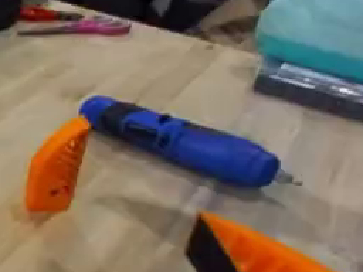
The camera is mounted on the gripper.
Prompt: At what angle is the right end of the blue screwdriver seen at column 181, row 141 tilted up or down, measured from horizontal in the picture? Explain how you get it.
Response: Ends: right column 295, row 182; left column 81, row 106
Result: down by 20 degrees

